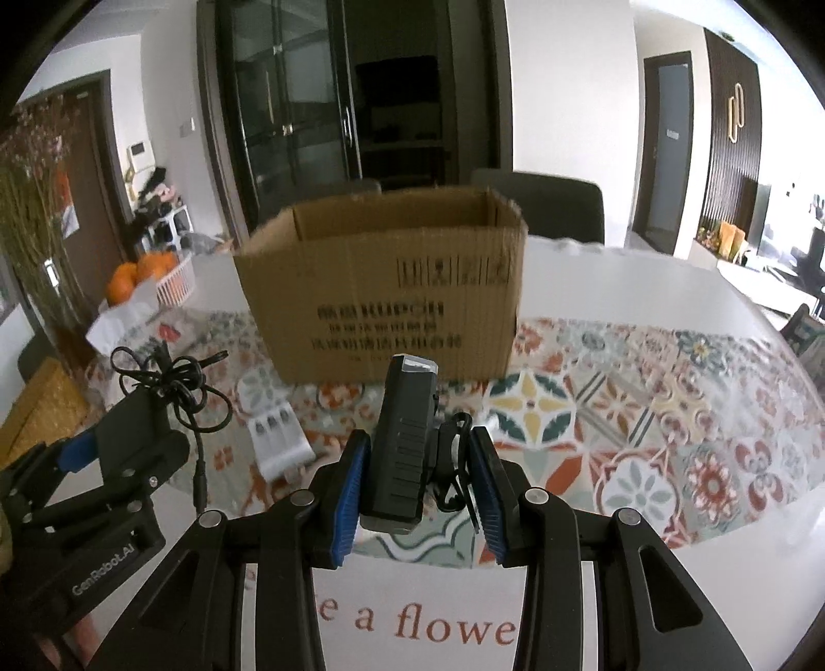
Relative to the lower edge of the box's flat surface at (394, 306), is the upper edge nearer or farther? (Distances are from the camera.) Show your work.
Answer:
Normal (right, down, forward): [0.02, 0.63, -0.78]
Result: Nearer
